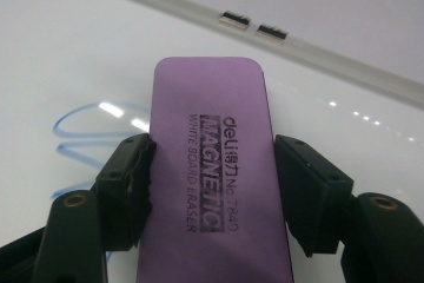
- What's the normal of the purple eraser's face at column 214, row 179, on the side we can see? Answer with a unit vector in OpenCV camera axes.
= (0.08, -0.40, -0.91)
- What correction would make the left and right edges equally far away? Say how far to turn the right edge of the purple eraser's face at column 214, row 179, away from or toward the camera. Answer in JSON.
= {"turn": "toward", "degrees": 6}
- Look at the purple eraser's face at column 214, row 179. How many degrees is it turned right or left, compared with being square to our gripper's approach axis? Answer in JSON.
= {"direction": "left", "degrees": 1}
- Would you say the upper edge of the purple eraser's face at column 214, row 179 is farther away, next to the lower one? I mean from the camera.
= Yes
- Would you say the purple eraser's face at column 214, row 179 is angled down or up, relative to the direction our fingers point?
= Up
